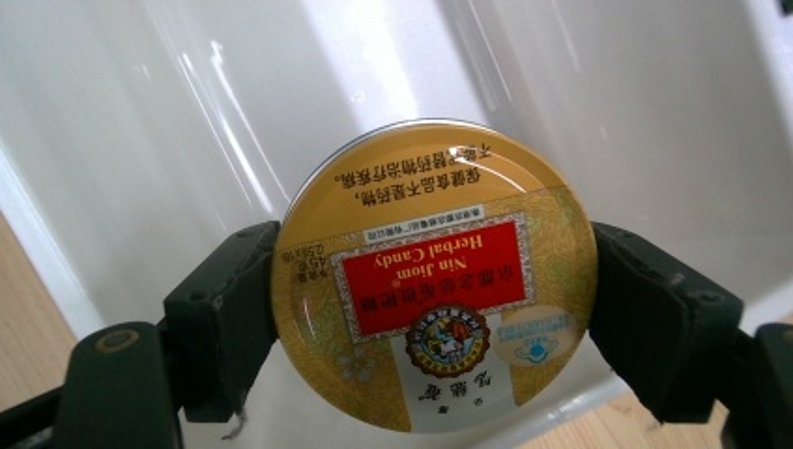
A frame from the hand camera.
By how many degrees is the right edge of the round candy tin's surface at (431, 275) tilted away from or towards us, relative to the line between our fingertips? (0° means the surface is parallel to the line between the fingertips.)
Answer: away by 2 deg
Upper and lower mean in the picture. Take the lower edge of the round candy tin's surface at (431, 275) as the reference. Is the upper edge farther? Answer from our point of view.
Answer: nope
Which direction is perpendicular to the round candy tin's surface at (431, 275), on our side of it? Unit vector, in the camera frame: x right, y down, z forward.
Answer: (0.05, 0.19, -0.98)
